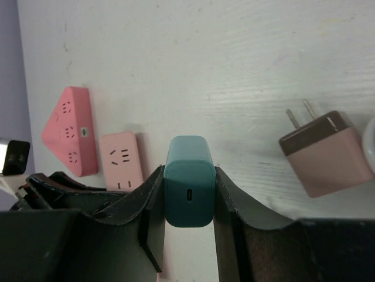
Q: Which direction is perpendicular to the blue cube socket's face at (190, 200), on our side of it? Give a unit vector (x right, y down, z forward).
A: [-0.02, 0.27, -0.96]
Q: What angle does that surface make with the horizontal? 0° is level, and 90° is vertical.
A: 42 degrees
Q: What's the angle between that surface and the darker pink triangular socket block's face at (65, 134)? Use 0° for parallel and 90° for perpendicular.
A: 32 degrees
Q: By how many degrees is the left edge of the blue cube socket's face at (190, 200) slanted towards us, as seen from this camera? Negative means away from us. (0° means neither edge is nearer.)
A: -1
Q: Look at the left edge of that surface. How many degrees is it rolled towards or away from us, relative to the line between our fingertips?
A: 0 degrees
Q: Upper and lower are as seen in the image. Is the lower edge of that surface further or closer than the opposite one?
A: further
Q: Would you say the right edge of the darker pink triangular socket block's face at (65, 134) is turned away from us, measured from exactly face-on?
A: no
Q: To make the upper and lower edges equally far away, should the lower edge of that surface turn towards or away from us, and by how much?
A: turn it towards us by 6 degrees
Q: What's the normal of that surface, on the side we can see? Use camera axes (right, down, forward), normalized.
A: [-0.52, 0.07, -0.85]
